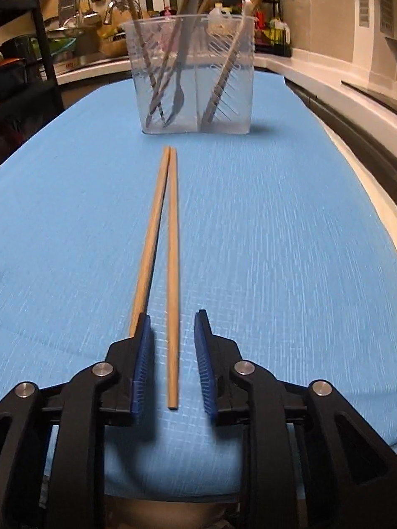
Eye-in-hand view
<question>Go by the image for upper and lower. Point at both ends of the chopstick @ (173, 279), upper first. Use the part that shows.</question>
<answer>(173, 148) and (172, 409)</answer>
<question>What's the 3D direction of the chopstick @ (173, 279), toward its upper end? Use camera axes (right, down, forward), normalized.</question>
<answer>(-0.06, -0.77, 0.64)</answer>
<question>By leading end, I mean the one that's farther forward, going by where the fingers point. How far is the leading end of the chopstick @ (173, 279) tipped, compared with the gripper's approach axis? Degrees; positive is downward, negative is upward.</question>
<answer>-34</answer>
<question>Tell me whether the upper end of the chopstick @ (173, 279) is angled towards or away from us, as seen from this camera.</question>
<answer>away from us</answer>
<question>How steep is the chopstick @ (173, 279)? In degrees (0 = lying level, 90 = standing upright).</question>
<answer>0 degrees</answer>
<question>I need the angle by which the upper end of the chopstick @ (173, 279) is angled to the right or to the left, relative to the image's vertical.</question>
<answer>0 degrees</answer>
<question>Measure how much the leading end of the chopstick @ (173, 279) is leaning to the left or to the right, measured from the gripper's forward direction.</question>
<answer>to the right by 1 degree</answer>
